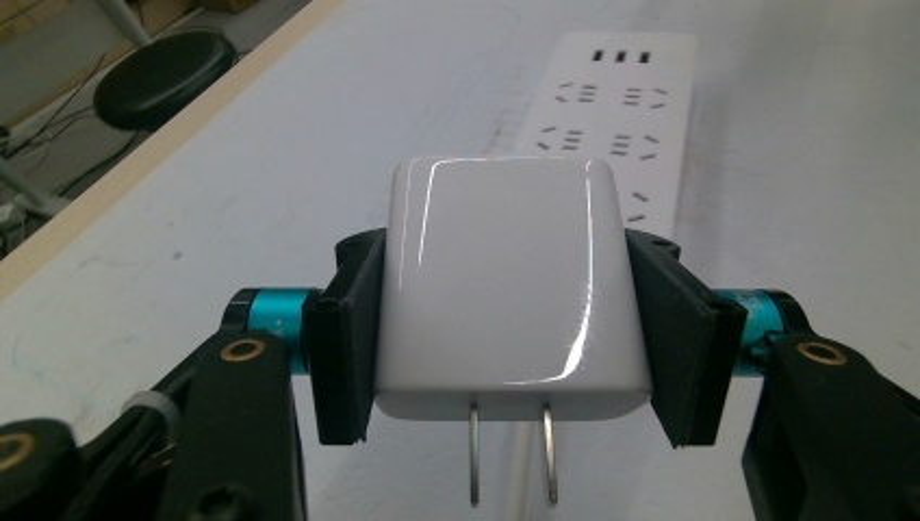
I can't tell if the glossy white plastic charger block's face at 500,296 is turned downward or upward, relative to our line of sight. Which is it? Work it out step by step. Normal (right, down, forward): [-0.03, -0.45, -0.89]
Result: Up
